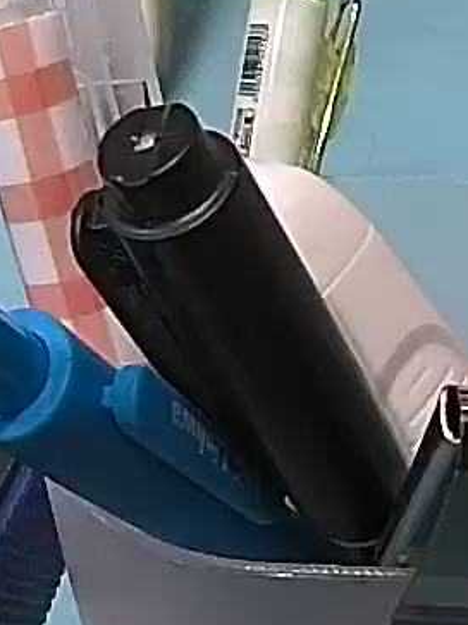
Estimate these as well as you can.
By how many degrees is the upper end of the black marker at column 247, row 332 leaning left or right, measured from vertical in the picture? Left by 35 degrees
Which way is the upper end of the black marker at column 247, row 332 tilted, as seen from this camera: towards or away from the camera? Towards
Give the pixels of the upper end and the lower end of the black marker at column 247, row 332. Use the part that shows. column 106, row 126 and column 394, row 531
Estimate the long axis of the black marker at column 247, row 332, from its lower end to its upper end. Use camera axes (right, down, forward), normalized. x=-0.51, y=-0.73, z=-0.46
